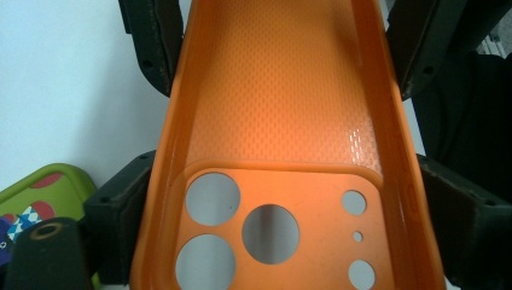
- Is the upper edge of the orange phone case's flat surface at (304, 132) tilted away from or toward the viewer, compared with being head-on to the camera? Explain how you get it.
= Normal (right, down, forward): (0.01, -0.40, -0.92)
Result: Away
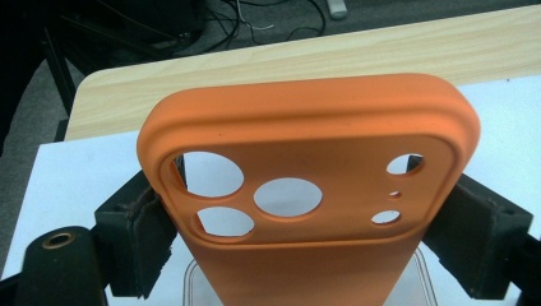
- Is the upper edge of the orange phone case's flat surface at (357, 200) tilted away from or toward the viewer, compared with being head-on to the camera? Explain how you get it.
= Normal (right, down, forward): (0.00, 0.66, -0.75)
Result: Toward
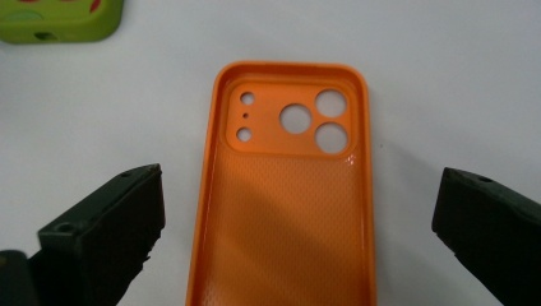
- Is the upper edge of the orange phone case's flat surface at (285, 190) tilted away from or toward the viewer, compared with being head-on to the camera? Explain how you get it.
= Normal (right, down, forward): (-0.05, -0.31, -0.95)
Result: Away
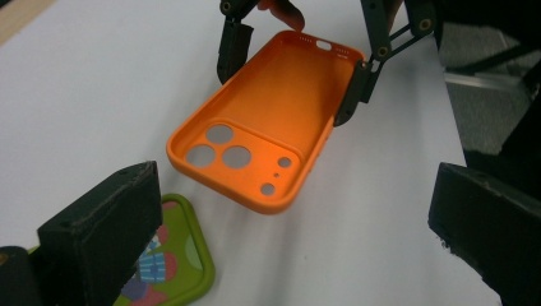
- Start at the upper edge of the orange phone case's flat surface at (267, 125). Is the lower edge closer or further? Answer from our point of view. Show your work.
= Normal (right, down, forward): (0.08, -0.58, -0.81)
Result: Closer
